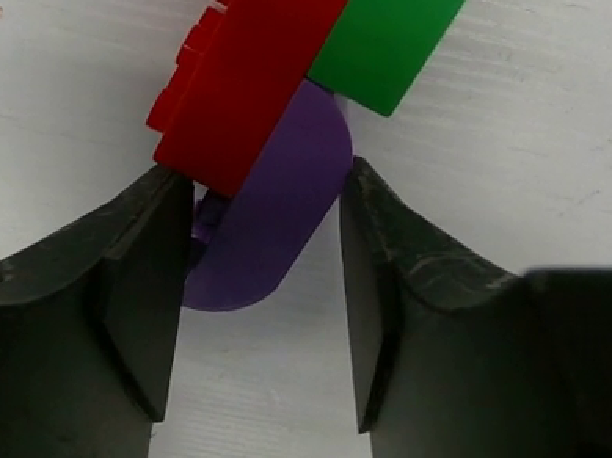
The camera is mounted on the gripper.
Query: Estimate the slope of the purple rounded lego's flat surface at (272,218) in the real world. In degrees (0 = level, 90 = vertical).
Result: 6°
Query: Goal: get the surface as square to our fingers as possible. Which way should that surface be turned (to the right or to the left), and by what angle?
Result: turn it left by 4°
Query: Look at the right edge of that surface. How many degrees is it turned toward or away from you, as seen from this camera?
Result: away by 2°
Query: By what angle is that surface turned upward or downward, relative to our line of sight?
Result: down by 35°
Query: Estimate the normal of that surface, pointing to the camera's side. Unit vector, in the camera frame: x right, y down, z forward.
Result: [0.07, 0.58, -0.81]
